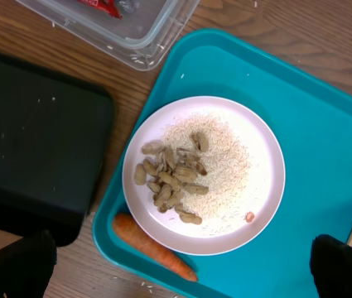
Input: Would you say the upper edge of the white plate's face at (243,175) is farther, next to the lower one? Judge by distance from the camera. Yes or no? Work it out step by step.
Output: Normal (right, down, forward): (-0.02, 0.14, -0.99)
Result: no
